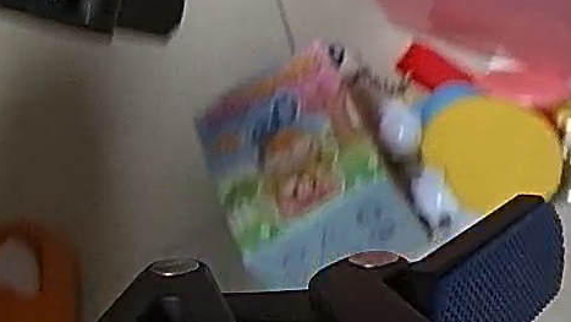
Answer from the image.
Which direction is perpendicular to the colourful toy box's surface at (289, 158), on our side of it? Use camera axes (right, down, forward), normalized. [-0.40, -0.46, -0.79]
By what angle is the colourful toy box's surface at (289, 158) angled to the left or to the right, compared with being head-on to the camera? 26° left
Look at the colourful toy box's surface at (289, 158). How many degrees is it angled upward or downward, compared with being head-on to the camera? 30° up
